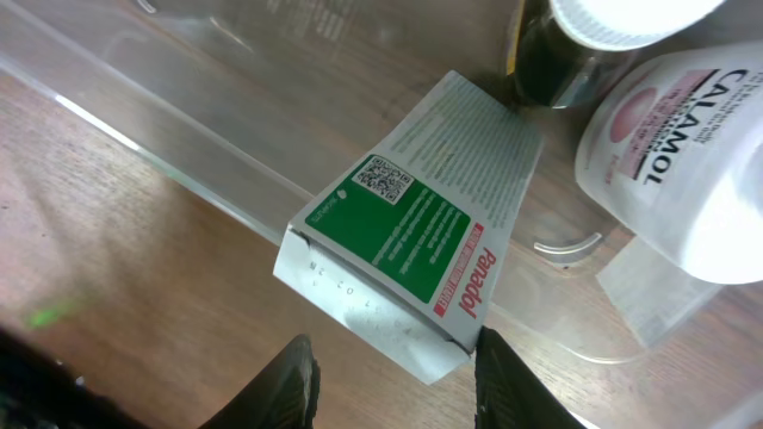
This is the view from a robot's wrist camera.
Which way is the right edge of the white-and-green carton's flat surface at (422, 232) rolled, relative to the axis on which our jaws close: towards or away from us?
Away
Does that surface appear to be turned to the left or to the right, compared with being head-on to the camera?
Right
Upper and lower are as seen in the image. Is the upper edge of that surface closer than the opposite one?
No
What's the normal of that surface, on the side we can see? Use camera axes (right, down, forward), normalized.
[0.35, -0.61, -0.71]
